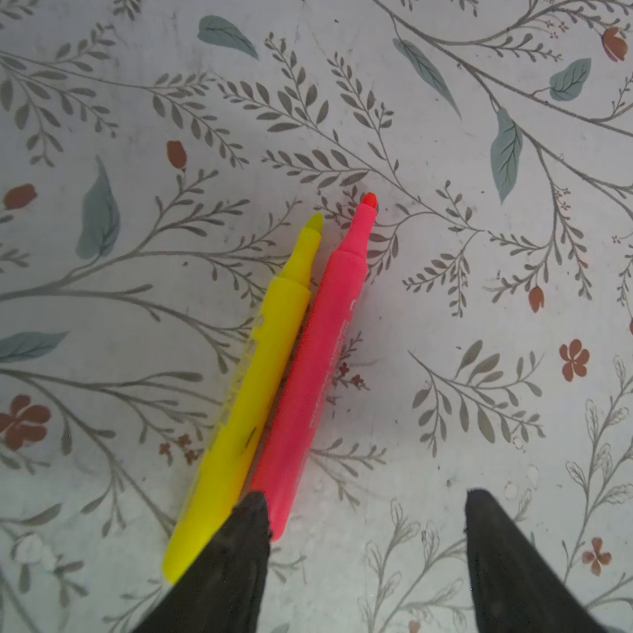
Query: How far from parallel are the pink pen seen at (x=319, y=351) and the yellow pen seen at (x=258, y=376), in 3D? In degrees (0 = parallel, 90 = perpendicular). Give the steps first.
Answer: Ends: lower (x=257, y=535); upper (x=371, y=193)
Axis, upper to lower (right, down, forward): (-0.33, 0.94, -0.08)
Other ends: upper (x=318, y=213); lower (x=181, y=585)
Other axis, lower to upper: (0.34, -0.93, 0.11)
Result: 2°
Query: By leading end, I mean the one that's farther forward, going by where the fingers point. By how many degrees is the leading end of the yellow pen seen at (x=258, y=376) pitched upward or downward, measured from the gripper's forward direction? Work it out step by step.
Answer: Ends: upper (x=318, y=213); lower (x=181, y=585)
Axis, lower to upper (right, down, forward): (0.34, -0.93, 0.11)
Fingers: (0.12, -0.48, 0.87)
Result: 51° upward
